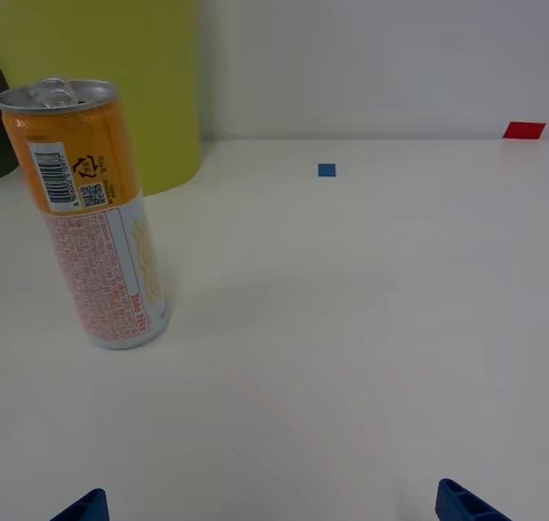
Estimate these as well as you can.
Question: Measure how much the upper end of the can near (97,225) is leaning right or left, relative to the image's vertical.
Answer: left by 18°

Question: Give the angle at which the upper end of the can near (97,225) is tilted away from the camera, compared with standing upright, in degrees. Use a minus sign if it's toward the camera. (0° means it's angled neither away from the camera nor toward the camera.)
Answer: -2

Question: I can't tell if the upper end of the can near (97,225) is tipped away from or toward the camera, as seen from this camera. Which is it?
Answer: toward the camera

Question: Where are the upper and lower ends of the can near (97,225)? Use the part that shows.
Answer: (50,79) and (136,346)

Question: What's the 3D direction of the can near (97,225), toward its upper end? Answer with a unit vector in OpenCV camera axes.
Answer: x=-0.02, y=-0.84, z=-0.54

